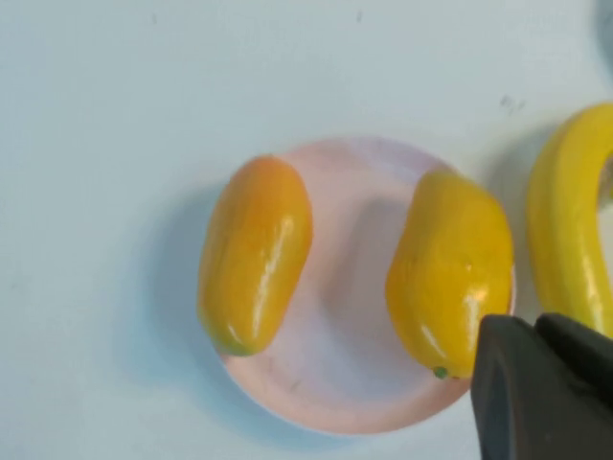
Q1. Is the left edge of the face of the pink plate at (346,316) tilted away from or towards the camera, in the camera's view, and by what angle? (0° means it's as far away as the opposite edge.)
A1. away by 2°

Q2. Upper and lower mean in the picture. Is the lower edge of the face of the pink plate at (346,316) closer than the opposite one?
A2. yes

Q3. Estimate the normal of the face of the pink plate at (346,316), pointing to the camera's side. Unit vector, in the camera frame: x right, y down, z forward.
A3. [-0.10, -0.36, -0.93]

